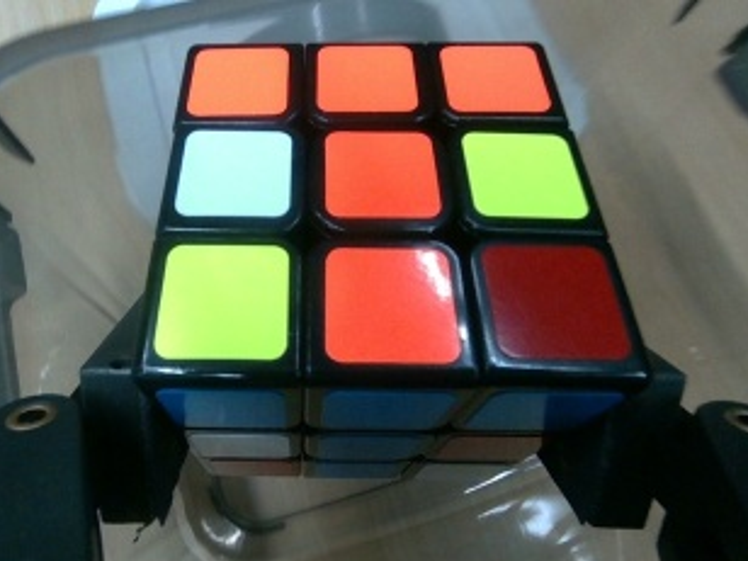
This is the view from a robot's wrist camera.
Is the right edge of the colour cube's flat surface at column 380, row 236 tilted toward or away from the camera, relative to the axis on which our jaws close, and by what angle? 0 degrees
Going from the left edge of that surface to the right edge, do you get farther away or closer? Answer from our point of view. farther away
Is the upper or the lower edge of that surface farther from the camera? upper
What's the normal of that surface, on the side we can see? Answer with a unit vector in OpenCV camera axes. x=0.13, y=-0.43, z=-0.89
